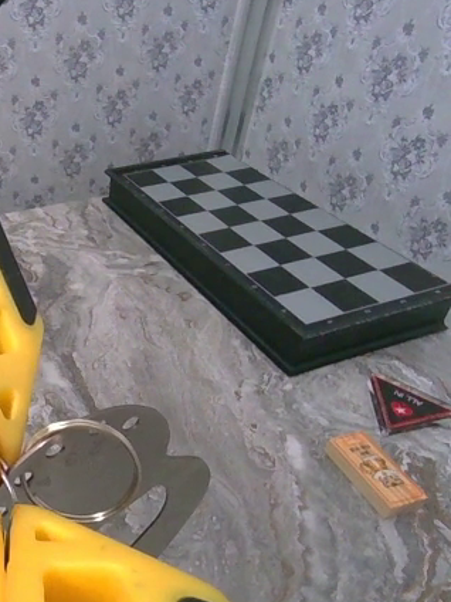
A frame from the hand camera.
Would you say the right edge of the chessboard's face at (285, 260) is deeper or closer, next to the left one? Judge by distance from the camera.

deeper

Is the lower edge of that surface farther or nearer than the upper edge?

nearer

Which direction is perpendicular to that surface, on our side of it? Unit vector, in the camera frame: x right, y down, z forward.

(0.20, -0.80, -0.57)

